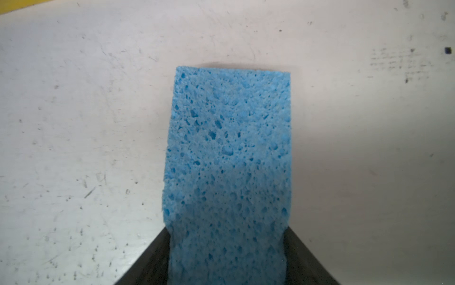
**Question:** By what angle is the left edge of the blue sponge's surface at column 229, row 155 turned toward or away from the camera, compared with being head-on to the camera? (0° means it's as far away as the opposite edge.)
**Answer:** Toward the camera by 1 degree

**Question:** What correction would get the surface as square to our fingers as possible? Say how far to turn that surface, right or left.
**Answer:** Turn it right by 1 degree

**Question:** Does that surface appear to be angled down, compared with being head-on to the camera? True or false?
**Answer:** False

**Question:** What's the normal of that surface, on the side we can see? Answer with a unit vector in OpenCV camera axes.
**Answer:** x=0.00, y=-0.22, z=-0.98

